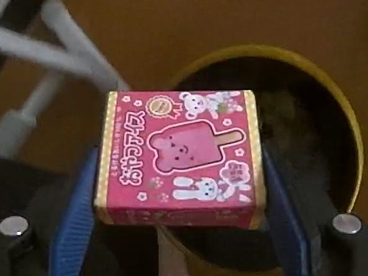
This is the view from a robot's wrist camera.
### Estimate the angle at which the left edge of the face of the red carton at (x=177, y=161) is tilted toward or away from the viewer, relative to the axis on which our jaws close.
2° away from the viewer

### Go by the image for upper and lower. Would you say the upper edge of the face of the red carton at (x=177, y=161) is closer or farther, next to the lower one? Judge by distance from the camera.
Farther

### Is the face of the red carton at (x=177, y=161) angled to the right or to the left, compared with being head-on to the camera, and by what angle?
2° to the left

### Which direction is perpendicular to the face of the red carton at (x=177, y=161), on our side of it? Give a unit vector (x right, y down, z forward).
x=-0.02, y=-0.45, z=-0.89

